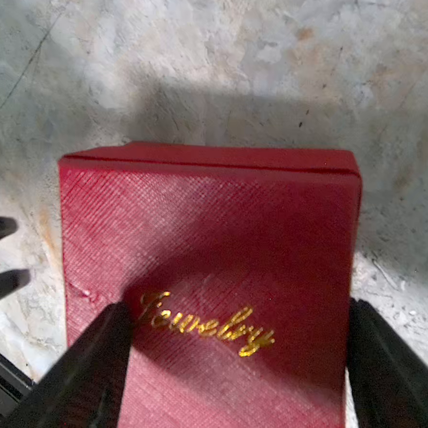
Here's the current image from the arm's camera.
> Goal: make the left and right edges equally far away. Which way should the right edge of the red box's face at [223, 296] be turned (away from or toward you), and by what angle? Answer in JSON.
{"turn": "away", "degrees": 13}
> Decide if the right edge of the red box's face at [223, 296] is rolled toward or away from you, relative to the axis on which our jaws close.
toward
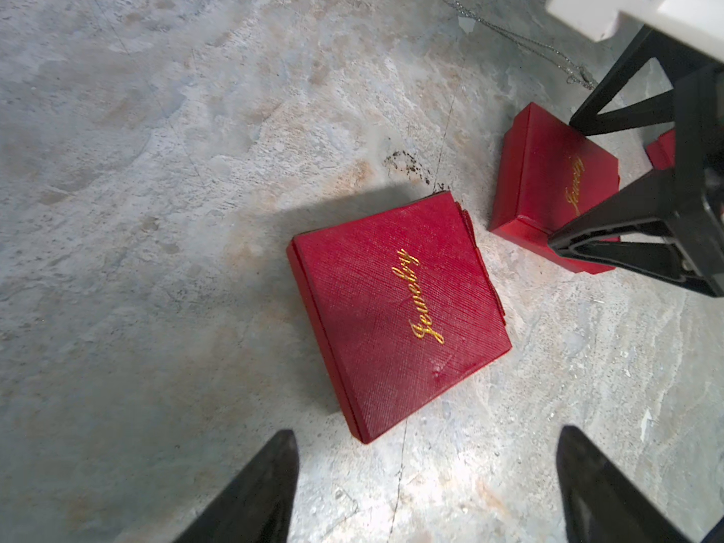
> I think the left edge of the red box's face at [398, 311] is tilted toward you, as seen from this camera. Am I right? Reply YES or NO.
YES
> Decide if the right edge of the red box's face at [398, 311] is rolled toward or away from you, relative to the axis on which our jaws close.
away
